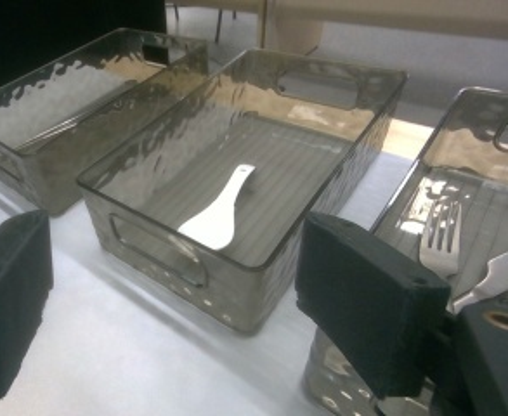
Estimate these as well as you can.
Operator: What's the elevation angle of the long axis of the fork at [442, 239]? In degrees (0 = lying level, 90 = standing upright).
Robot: 1 degree
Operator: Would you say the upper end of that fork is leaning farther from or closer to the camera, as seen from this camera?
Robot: Farther from the camera
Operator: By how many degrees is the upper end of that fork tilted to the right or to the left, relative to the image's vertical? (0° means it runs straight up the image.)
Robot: To the right by 6 degrees
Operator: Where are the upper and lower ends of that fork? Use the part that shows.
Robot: [445, 201] and [438, 277]
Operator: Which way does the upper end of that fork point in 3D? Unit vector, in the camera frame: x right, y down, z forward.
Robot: [0.34, -0.63, 0.70]
